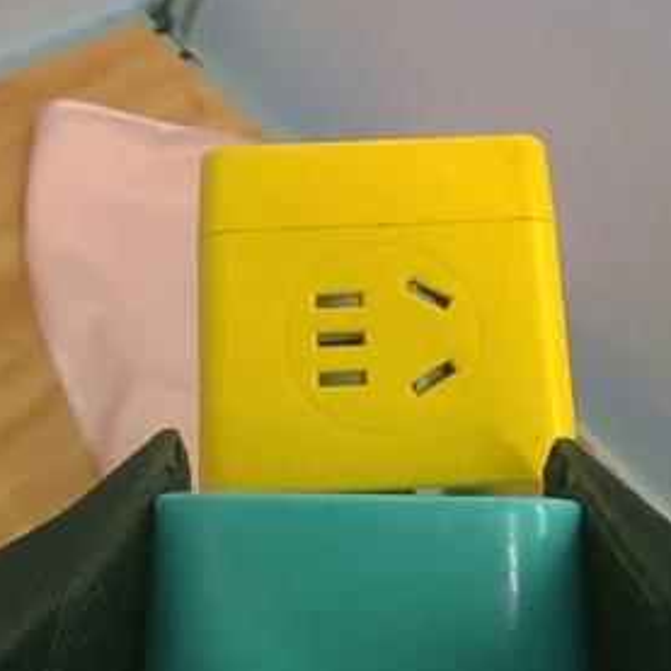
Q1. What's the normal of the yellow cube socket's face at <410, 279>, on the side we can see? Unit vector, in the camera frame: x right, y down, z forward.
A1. x=-0.03, y=-0.57, z=-0.82

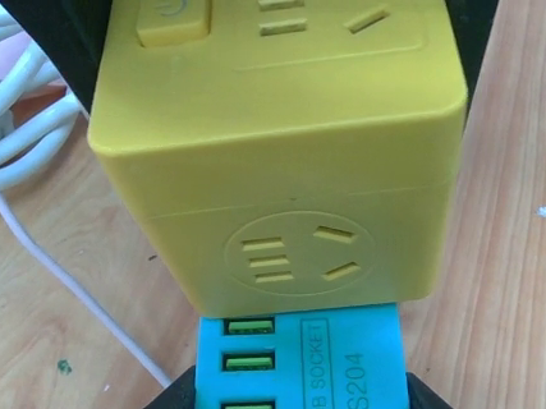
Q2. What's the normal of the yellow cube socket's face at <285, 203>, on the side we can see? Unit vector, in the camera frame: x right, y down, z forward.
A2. x=0.01, y=0.75, z=-0.66

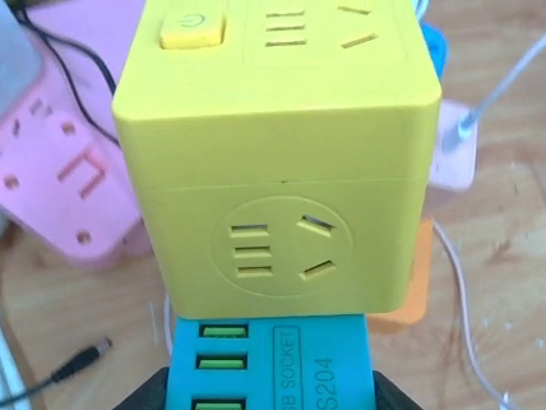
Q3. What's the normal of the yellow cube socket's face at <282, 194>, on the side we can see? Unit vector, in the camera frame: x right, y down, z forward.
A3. x=0.00, y=0.64, z=-0.77

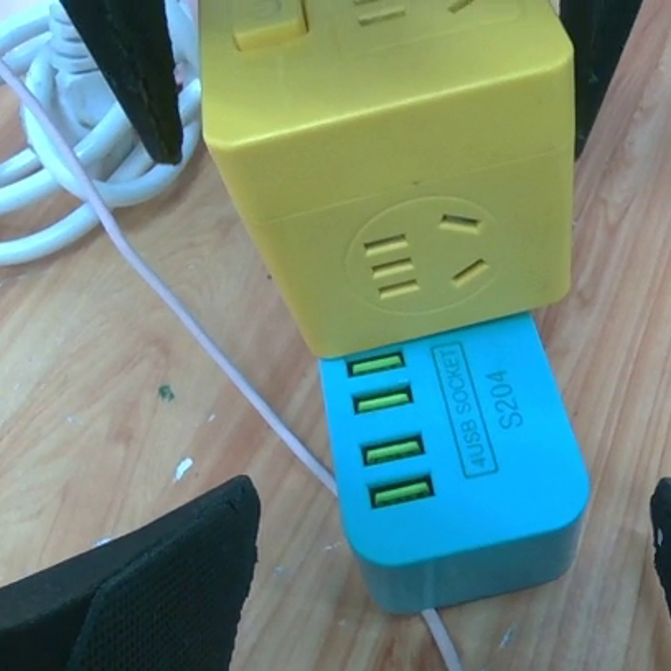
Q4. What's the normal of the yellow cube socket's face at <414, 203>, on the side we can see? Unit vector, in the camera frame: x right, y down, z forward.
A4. x=0.11, y=0.77, z=-0.63

